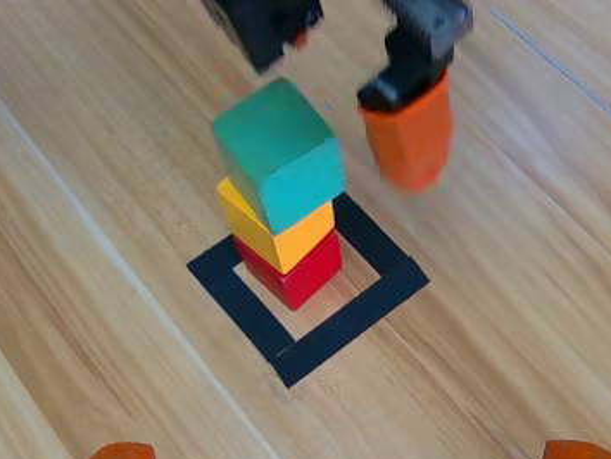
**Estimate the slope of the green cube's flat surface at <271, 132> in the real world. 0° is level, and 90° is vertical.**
1°.

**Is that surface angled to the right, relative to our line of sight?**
No.

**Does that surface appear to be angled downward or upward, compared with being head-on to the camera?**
Up.

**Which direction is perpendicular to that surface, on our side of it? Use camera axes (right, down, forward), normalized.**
(-0.11, -0.52, -0.84)

